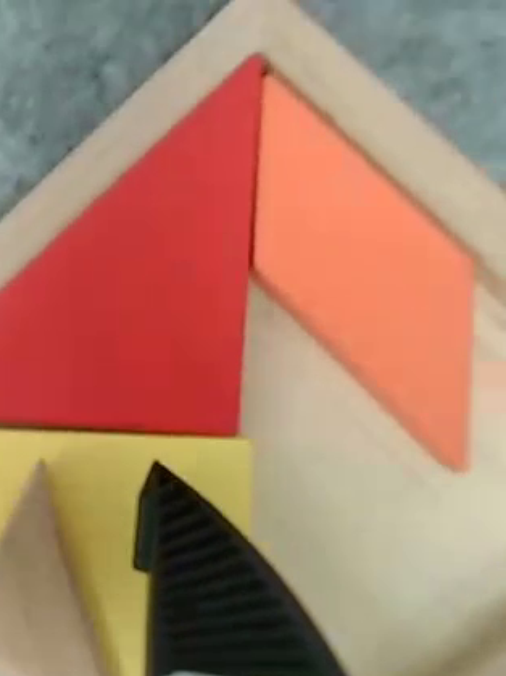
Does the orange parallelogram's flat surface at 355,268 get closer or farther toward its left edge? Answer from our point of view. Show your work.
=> Normal (right, down, forward): x=0.16, y=-0.07, z=-0.99
Result: Closer
